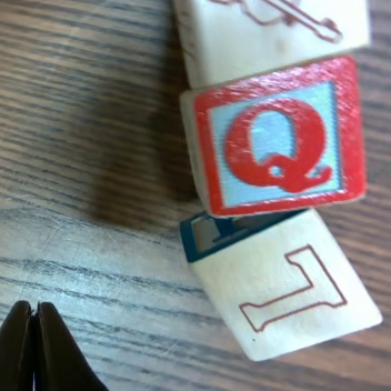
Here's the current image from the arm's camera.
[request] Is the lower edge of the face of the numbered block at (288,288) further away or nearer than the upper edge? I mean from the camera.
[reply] Further away.
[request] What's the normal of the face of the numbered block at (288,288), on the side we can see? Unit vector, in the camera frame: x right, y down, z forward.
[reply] (0.10, 0.24, -0.96)
